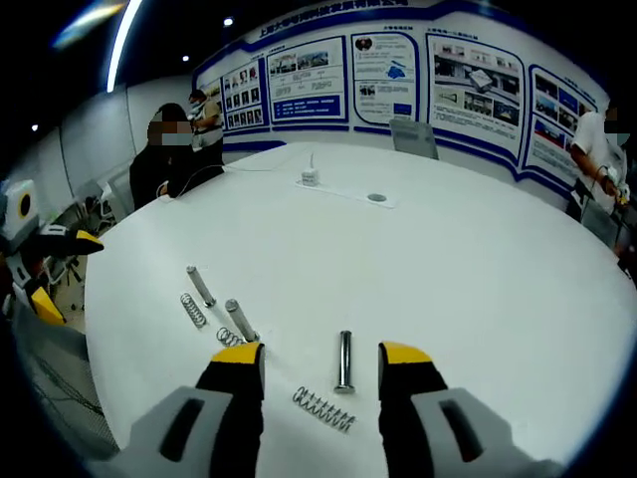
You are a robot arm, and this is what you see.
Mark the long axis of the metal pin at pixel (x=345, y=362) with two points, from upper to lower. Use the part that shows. (x=345, y=331) and (x=344, y=393)
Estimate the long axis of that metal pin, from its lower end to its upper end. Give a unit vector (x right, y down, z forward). (0.10, -0.49, 0.87)
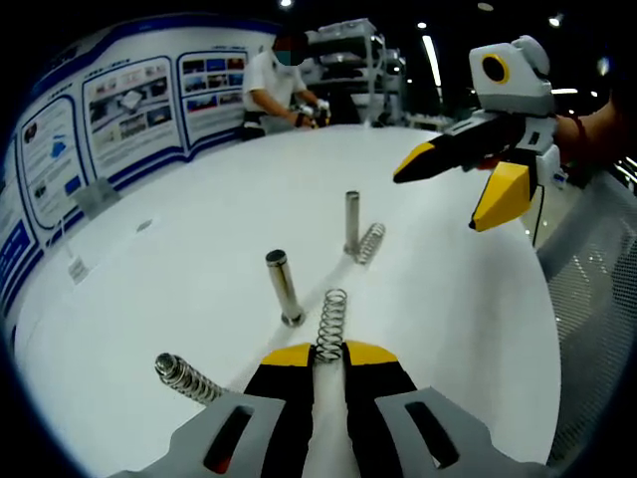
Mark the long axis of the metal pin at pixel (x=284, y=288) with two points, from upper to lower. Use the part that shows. (x=273, y=250) and (x=296, y=325)
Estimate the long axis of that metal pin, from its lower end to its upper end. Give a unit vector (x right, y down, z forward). (-0.09, -0.81, -0.58)
